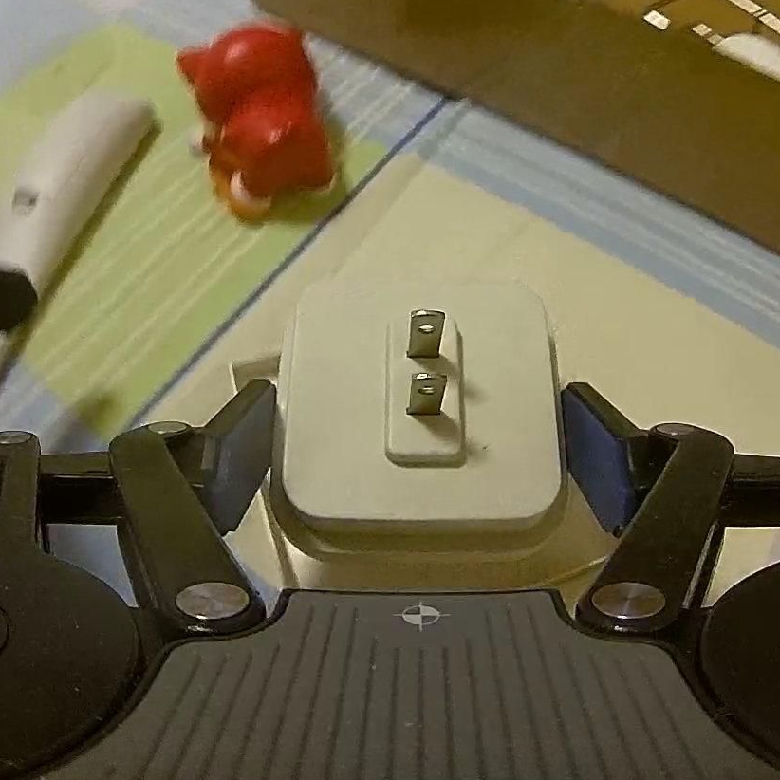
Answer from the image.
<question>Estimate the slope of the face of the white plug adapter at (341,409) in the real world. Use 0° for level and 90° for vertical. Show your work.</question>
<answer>Normal (right, down, forward): (-0.05, -0.48, -0.87)
Up: (-0.03, -0.45, -0.89)
Result: 2 degrees</answer>
